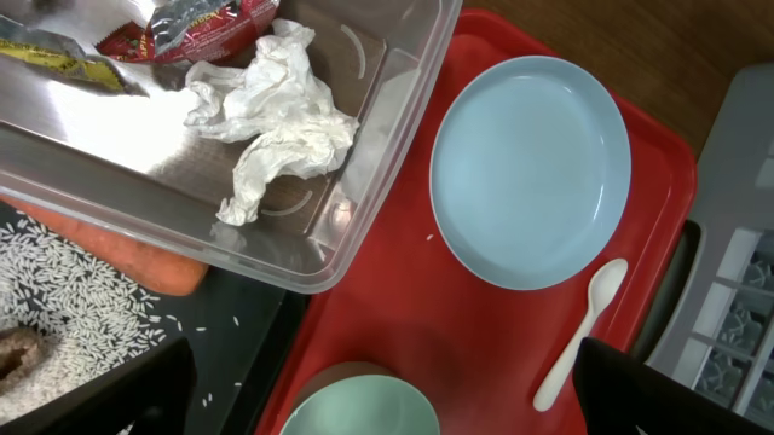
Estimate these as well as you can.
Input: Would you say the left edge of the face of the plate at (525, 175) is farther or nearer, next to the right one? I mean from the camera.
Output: nearer
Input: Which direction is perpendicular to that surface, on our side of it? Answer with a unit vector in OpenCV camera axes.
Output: [0.25, 0.12, -0.96]
